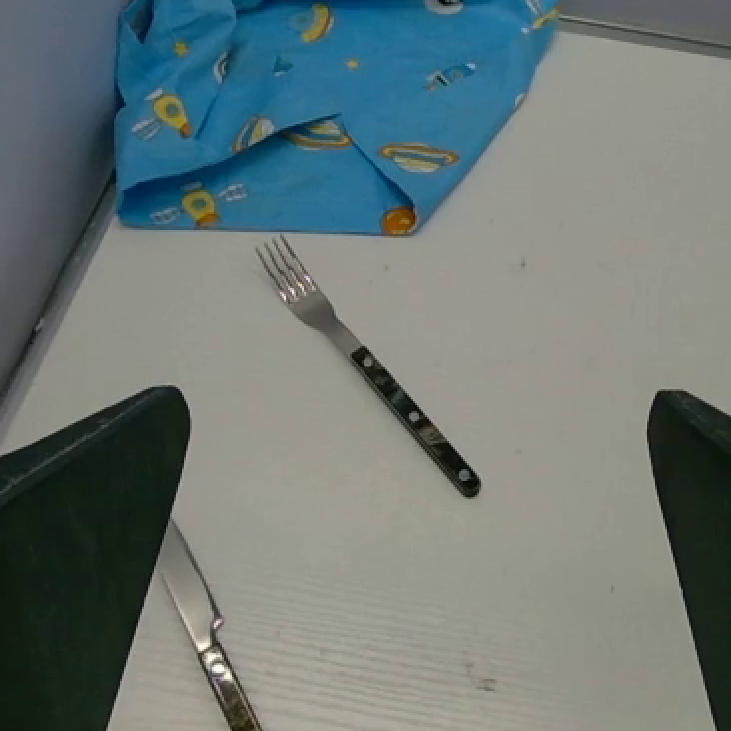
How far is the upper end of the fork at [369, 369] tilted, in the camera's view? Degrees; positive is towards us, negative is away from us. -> -27
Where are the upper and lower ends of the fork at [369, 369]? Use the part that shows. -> [259, 245] and [478, 492]
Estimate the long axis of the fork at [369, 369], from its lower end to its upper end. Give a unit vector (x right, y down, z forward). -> x=-0.59, y=-0.67, z=0.44
